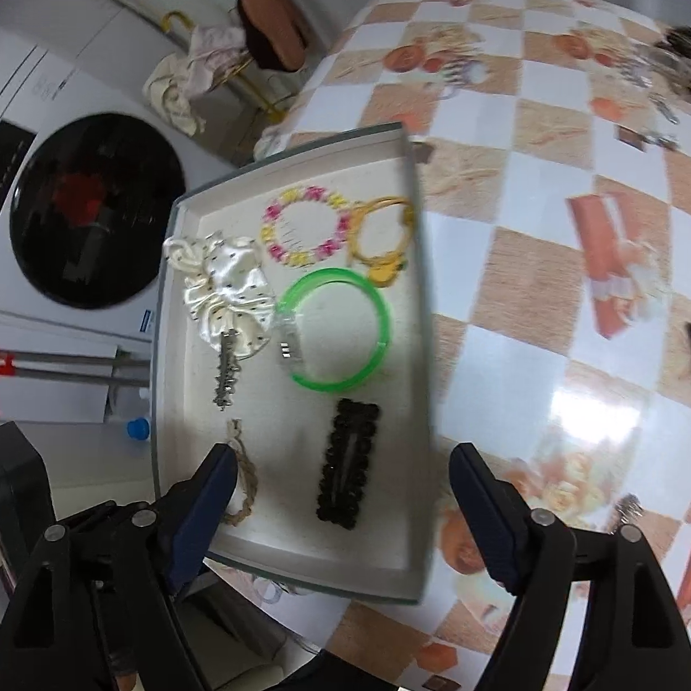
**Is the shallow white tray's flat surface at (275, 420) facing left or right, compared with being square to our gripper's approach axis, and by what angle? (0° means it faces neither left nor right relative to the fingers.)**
left by 24°

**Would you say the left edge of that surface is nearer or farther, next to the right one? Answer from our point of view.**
farther

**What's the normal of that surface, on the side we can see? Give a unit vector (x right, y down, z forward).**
(-0.38, -0.14, -0.92)

